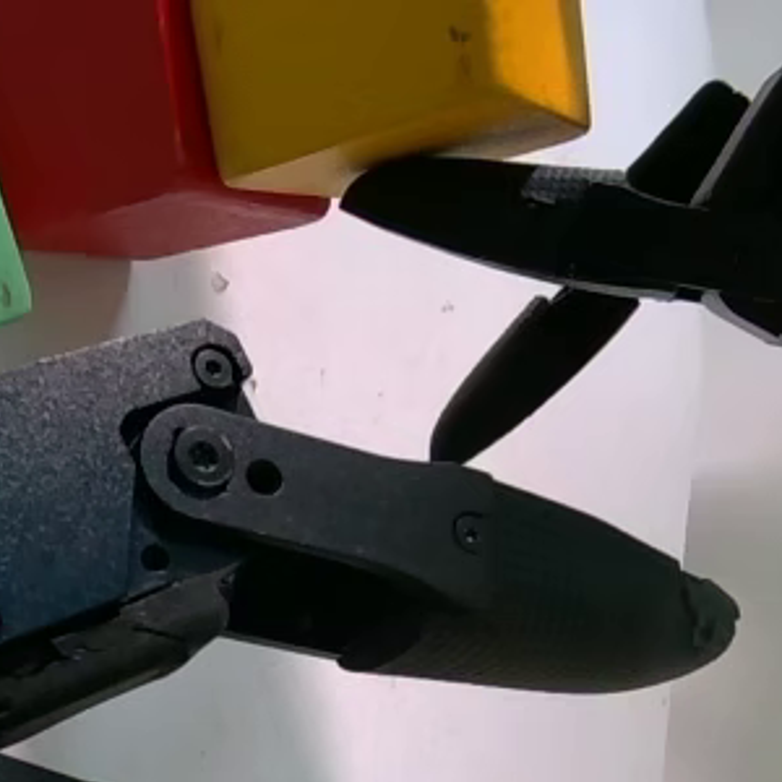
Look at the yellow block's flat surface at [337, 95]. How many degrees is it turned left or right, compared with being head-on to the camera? Left by 27 degrees.
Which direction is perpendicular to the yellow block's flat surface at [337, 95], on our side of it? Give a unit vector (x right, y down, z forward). [-0.41, 0.15, -0.90]
